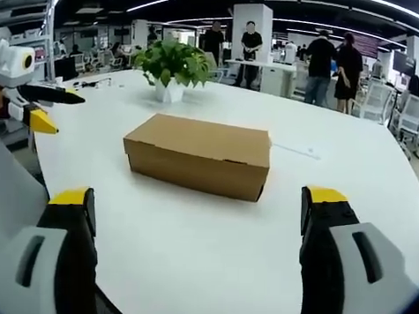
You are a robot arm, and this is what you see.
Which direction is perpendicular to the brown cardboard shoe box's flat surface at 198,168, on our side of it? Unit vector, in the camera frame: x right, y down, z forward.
[-0.26, 0.56, -0.79]
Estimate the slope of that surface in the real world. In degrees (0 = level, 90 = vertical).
88 deg
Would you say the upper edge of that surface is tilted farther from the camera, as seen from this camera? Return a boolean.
false
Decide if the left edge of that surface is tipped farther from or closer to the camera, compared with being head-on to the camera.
farther
